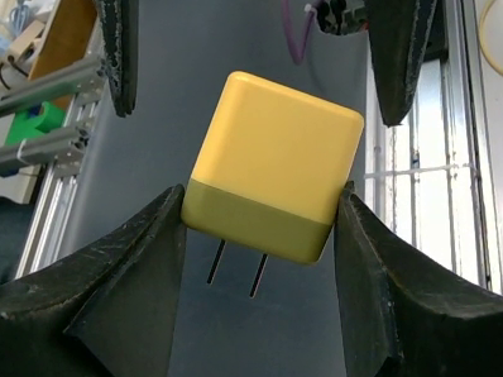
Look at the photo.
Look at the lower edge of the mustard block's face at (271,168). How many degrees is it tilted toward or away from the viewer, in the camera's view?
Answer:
Away by 4 degrees
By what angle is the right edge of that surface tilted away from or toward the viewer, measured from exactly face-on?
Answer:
Away by 4 degrees
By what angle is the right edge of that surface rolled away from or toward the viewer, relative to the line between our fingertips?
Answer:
Away by 5 degrees
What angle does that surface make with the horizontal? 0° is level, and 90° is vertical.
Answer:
46 degrees
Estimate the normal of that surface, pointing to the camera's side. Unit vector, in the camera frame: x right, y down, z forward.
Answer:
(0.03, 0.10, -0.99)
